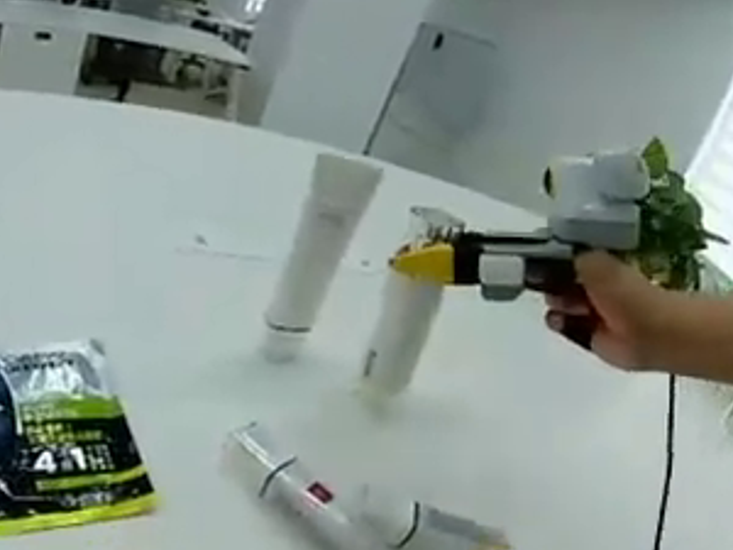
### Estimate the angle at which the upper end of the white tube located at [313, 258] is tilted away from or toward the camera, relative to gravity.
Away from the camera by 5°

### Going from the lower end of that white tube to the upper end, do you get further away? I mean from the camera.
Nope

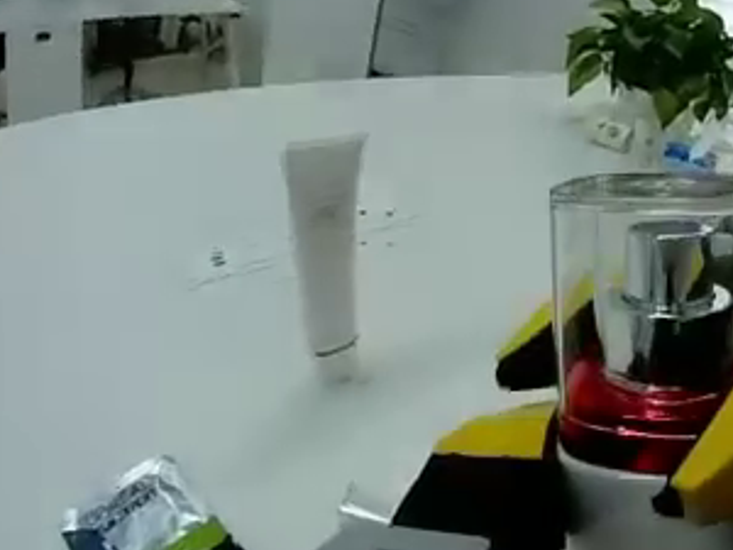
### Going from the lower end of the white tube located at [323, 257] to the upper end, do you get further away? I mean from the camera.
Nope

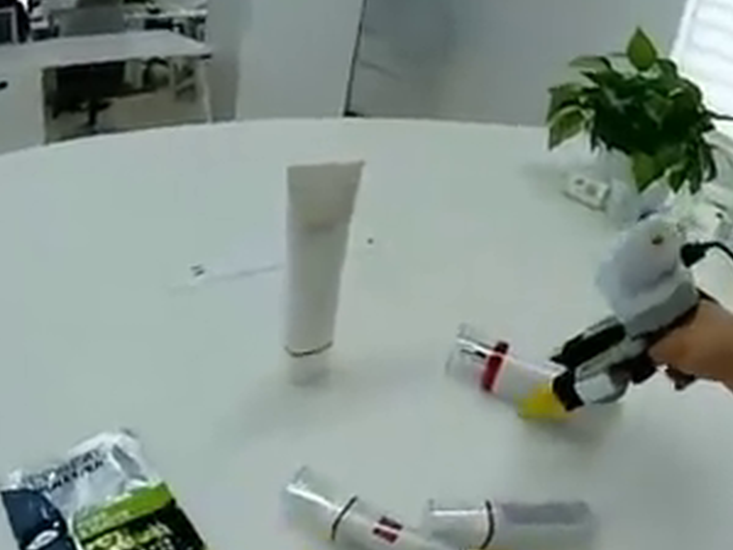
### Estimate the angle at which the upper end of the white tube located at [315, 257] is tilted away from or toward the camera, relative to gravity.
Away from the camera by 4°

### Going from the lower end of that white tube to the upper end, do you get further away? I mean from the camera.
Nope

